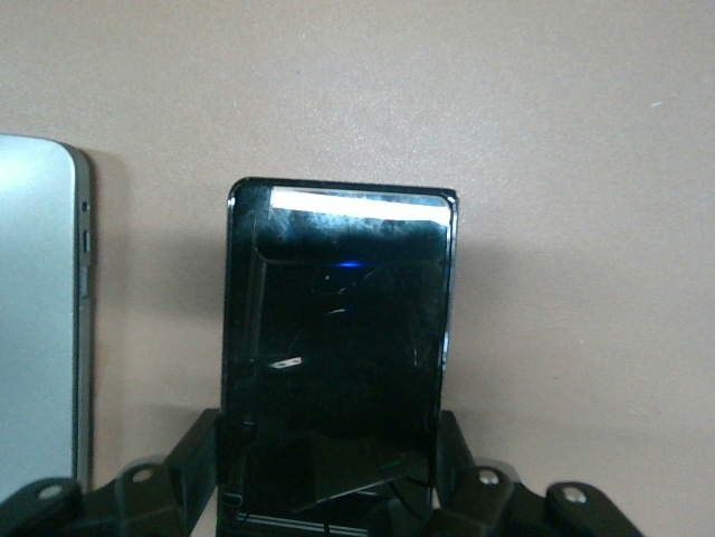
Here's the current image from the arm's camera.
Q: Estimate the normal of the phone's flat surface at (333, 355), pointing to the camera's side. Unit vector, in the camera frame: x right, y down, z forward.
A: [-0.03, 0.07, -1.00]
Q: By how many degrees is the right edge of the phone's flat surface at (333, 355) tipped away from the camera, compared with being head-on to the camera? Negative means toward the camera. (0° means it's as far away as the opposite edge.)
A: -5
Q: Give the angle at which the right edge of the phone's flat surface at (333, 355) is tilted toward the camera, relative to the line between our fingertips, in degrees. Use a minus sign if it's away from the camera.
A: 2
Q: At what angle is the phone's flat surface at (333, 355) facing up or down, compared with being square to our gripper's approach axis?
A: 3° up
